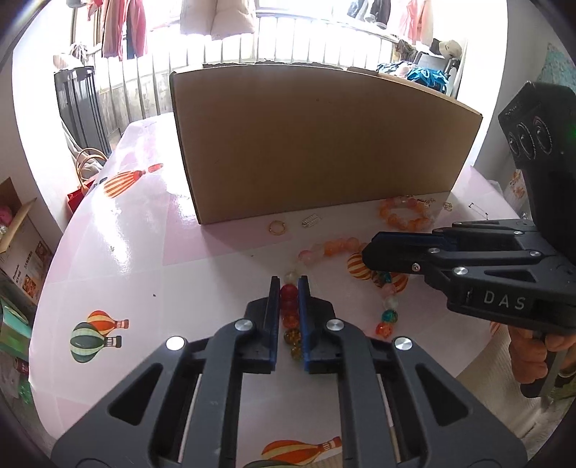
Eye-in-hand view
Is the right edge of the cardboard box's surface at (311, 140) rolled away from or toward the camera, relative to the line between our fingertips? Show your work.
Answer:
Normal (right, down, forward): [0.26, 0.74, -0.62]
Line between the fingertips: [1.00, 0.01, 0.01]
Result: away
